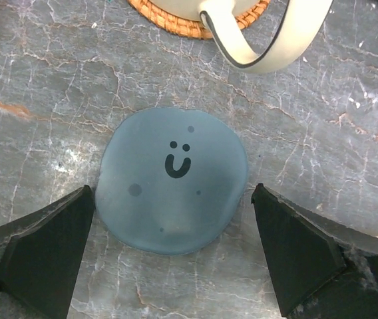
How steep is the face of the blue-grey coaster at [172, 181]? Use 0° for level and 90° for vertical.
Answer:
1 degree.
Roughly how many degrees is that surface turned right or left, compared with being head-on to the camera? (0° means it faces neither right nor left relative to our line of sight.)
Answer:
Right by 8 degrees.
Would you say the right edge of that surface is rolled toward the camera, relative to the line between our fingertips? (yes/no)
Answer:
No.
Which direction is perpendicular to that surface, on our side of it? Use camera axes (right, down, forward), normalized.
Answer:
[0.20, -0.11, -0.97]
